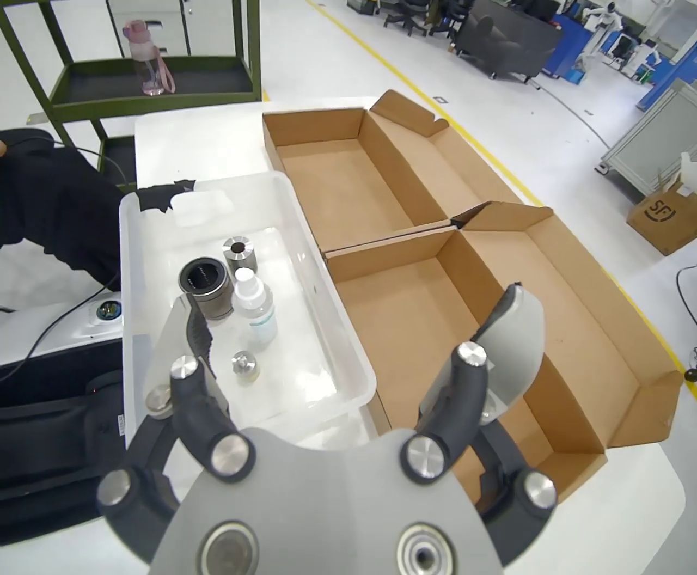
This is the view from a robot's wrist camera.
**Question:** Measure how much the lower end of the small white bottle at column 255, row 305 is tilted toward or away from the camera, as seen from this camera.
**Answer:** 57 deg away.

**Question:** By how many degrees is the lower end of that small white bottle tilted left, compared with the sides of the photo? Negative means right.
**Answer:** -20

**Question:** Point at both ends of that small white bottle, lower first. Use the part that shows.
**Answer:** column 269, row 343 and column 241, row 267

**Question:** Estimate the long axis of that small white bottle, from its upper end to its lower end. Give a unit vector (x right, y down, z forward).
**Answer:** [-0.08, 0.59, 0.81]

